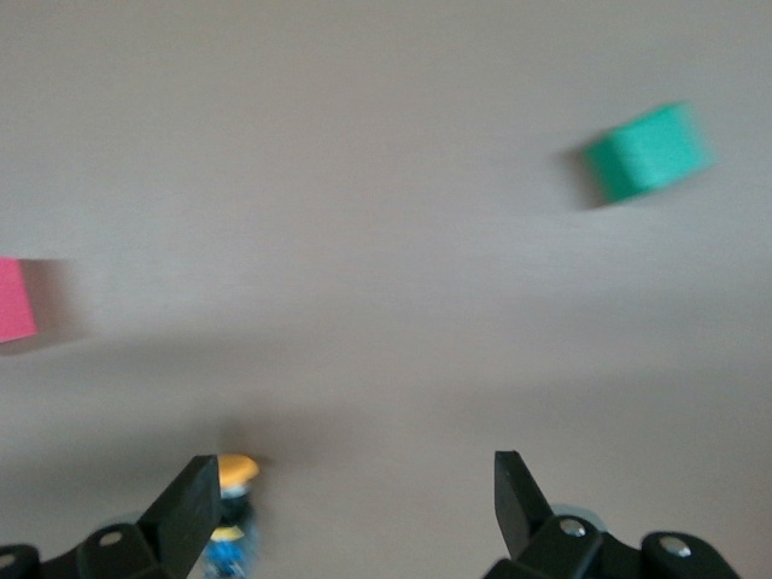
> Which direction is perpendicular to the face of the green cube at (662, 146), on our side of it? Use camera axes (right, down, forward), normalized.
[-0.01, -0.01, -1.00]
